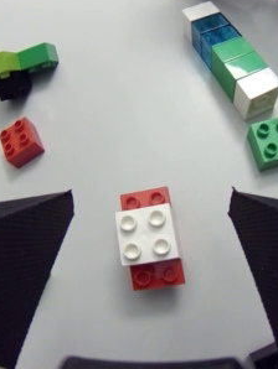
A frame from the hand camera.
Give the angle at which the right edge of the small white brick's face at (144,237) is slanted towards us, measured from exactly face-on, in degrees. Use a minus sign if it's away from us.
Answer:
8
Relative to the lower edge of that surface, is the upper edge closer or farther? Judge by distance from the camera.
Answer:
Farther.
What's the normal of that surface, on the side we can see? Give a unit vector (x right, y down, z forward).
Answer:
x=-0.15, y=-0.33, z=-0.93
